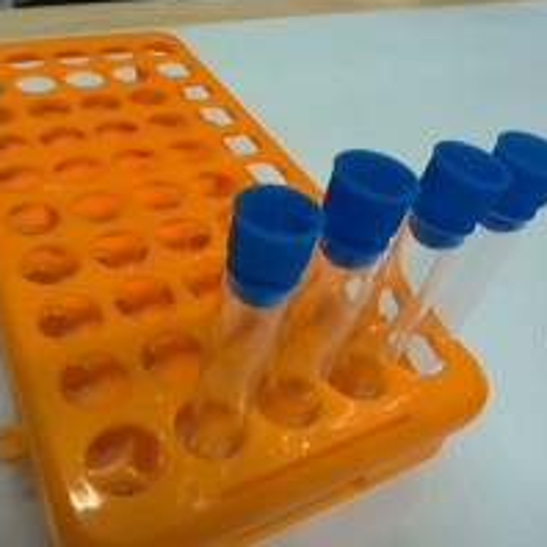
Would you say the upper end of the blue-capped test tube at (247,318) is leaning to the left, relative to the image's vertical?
No.
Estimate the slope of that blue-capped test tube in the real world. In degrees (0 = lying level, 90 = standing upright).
86 deg.
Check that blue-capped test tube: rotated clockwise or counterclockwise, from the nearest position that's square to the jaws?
CW.
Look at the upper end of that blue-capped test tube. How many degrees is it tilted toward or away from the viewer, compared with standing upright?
3 deg toward.
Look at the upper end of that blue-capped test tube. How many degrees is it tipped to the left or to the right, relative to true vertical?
1 deg right.
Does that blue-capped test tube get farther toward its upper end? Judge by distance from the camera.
No.
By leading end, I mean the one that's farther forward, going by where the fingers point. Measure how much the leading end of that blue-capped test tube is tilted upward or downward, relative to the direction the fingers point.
64 deg down.
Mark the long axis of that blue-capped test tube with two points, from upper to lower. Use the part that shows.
(285,187) and (206,458)
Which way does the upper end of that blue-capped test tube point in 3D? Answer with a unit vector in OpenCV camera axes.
(0.21, -0.65, -0.73)
